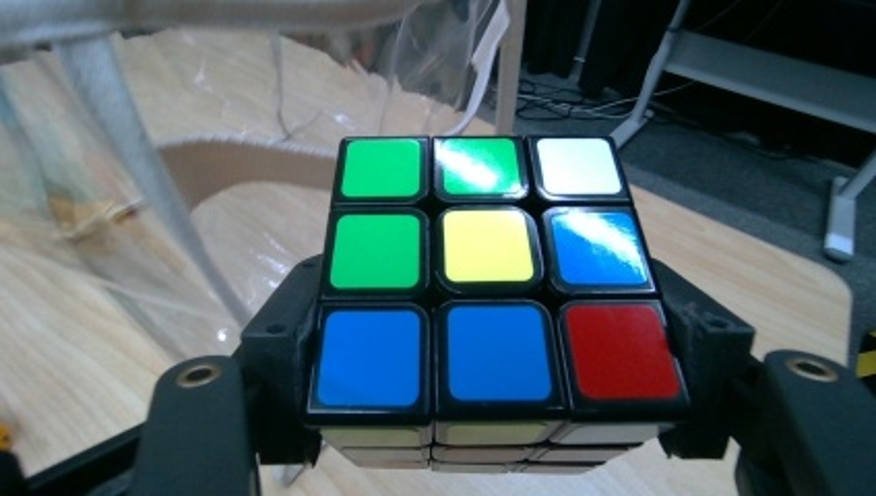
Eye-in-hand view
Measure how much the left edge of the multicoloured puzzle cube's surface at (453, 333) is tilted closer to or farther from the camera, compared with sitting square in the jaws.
0 degrees.
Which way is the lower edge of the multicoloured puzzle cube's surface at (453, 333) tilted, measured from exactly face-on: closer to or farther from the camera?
Closer to the camera.
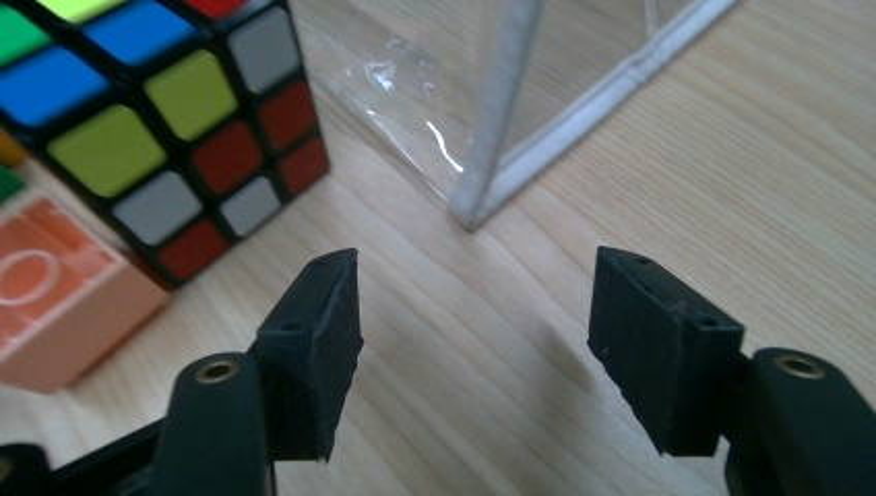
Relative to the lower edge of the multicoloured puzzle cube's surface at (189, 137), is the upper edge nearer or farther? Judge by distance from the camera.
Nearer.
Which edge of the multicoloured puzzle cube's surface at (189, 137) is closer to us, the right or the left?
The left edge.
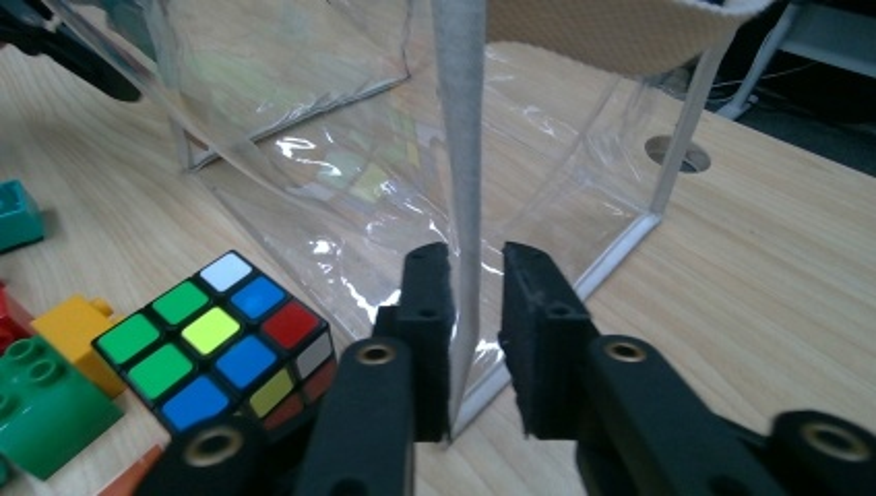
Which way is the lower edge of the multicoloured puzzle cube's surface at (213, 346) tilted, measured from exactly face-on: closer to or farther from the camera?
Closer to the camera.
